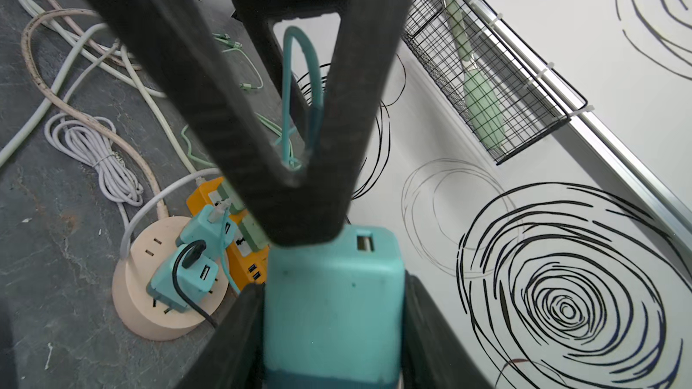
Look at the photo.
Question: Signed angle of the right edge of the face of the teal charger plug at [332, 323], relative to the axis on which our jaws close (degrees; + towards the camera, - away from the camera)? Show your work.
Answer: Normal (right, down, forward): (0.03, 0.12, -0.99)
Line between the fingertips: (1.00, -0.01, 0.07)
Result: 2

